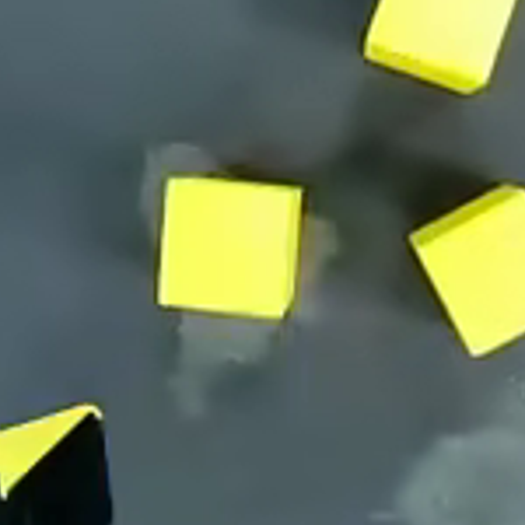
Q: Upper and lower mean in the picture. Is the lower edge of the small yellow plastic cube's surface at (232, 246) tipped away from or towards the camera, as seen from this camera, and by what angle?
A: 6° away from the camera
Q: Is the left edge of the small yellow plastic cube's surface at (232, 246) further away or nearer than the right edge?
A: further away
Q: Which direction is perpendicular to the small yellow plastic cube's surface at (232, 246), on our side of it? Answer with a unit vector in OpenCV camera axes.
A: (-0.11, 0.13, -0.99)
